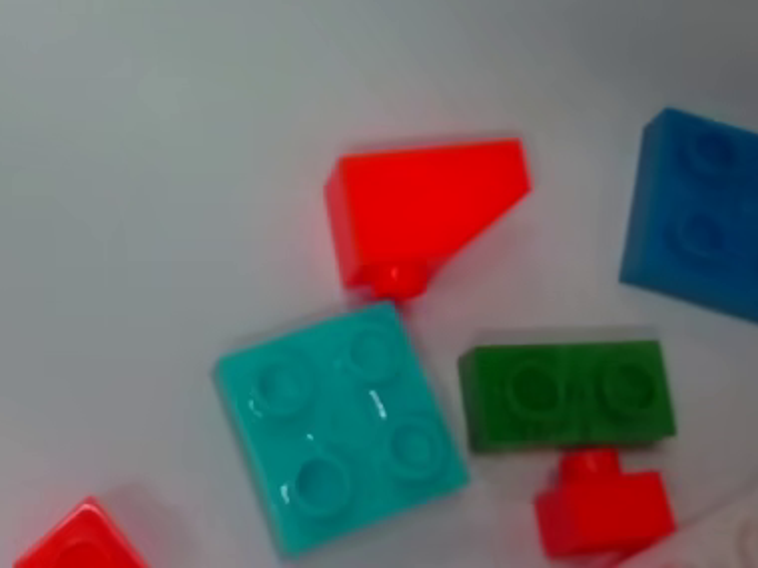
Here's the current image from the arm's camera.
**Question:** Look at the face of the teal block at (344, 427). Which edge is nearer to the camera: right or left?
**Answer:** Left

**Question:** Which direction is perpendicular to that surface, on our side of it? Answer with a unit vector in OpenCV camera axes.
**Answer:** [0.22, -0.24, -0.94]

